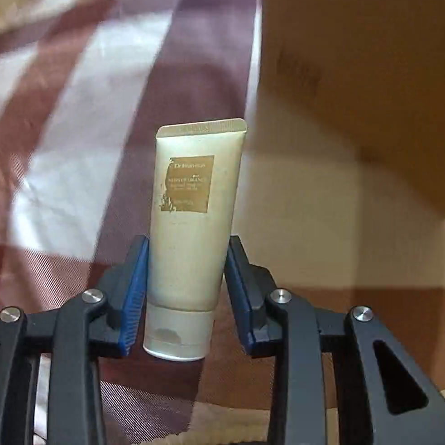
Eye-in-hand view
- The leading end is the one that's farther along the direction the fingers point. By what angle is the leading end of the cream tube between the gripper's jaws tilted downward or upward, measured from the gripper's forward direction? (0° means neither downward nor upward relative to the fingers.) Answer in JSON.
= {"direction": "up", "degrees": 71}
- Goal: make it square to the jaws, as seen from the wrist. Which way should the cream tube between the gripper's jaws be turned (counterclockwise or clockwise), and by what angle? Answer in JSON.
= {"turn": "CCW", "degrees": 7}
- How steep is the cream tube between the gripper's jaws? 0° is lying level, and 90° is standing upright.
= 17 deg
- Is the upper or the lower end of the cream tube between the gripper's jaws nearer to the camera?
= The upper end
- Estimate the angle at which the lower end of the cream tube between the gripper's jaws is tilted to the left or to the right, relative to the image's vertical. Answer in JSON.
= {"direction": "left", "degrees": 8}
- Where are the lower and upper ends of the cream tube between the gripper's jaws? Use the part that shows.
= (172, 361) and (205, 113)
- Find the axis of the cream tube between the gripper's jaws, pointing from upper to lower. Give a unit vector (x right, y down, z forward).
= x=-0.13, y=0.99, z=0.10
